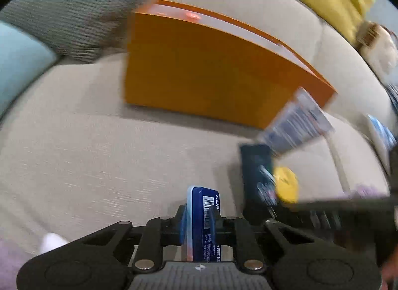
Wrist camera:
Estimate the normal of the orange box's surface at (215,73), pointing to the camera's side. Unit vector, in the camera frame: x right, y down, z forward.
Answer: x=0.08, y=0.80, z=-0.60
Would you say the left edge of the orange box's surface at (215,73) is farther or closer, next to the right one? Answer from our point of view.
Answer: closer
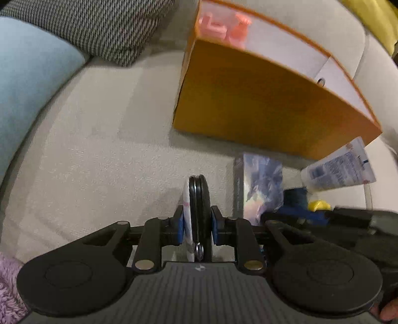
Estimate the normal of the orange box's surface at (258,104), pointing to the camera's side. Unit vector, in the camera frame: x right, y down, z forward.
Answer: x=-0.05, y=0.90, z=-0.43
